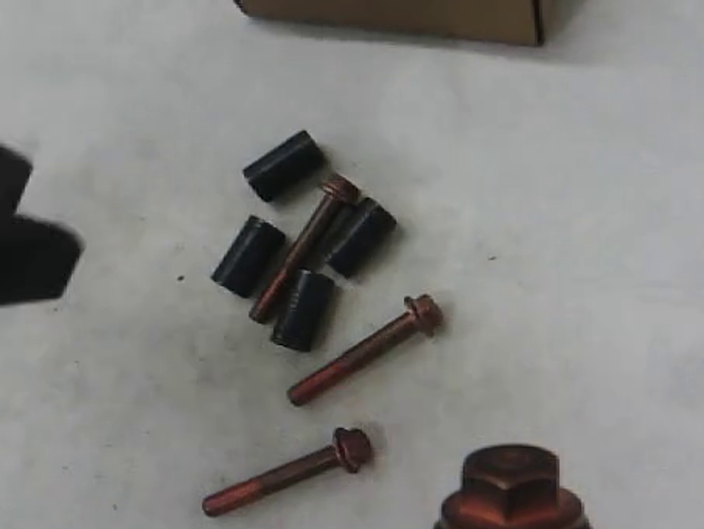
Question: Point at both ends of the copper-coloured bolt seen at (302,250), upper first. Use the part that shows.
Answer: (348,180) and (254,320)

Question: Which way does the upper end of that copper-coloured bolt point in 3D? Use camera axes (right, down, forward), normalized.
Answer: x=0.55, y=-0.83, z=-0.01

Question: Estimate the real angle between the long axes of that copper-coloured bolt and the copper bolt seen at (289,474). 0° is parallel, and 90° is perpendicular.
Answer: 34 degrees

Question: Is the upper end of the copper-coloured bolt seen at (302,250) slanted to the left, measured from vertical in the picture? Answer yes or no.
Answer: no

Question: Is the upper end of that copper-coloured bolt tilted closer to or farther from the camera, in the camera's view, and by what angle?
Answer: 2 degrees closer to the camera

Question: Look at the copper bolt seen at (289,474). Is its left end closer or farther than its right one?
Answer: farther

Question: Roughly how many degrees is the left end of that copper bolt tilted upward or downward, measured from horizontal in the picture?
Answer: 23 degrees downward

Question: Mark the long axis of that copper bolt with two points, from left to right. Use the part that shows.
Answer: (203,511) and (369,440)

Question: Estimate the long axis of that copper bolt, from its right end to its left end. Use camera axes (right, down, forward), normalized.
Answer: x=-0.87, y=0.41, z=0.25

